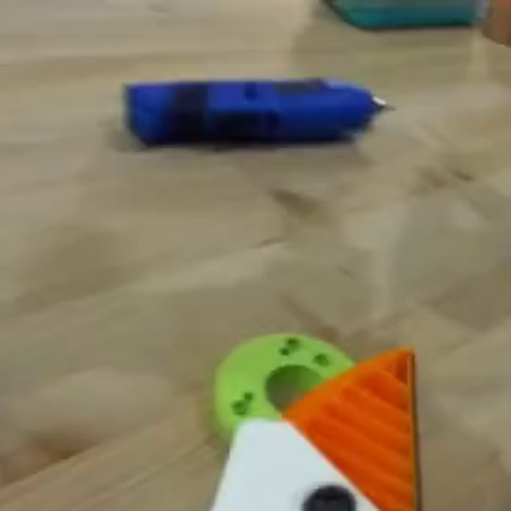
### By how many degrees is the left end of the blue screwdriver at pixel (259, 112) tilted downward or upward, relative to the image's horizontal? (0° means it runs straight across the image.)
Downward by 1°.

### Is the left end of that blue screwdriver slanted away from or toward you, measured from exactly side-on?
Toward me.

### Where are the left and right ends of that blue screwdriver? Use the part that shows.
(125, 115) and (384, 109)

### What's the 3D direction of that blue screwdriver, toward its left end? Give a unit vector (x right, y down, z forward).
(-0.93, 0.14, -0.34)

